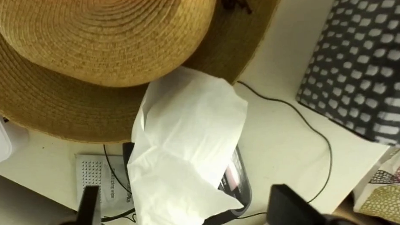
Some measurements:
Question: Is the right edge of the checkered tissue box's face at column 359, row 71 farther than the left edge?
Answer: no

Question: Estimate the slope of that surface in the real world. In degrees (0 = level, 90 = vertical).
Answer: 89°

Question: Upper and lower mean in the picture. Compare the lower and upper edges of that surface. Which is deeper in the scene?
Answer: the upper edge

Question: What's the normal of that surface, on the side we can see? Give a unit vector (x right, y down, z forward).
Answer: [-0.97, -0.23, -0.11]

